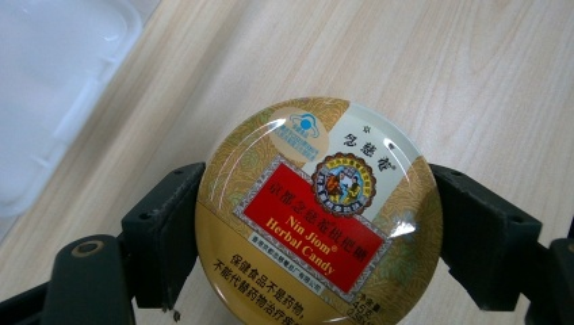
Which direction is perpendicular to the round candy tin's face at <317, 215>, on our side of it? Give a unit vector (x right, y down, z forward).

x=-0.02, y=-0.07, z=-1.00

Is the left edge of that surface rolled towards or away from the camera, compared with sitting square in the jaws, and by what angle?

1° away.

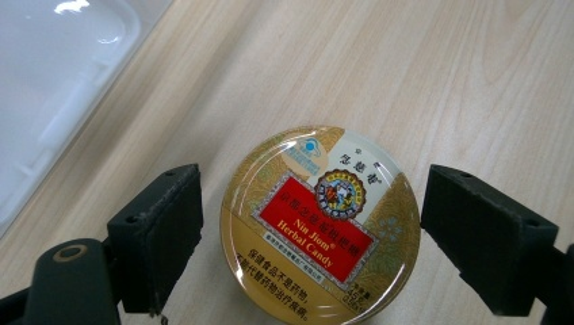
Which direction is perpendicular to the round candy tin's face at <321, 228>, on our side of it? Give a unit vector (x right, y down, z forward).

x=0.02, y=-0.24, z=-0.97

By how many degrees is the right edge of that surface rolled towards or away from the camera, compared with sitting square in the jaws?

1° away.

